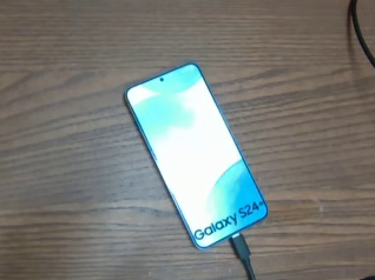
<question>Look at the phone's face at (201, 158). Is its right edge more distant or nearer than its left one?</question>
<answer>More distant.</answer>
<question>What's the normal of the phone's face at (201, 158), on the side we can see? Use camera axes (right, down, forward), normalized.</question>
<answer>[0.22, -0.20, -0.96]</answer>
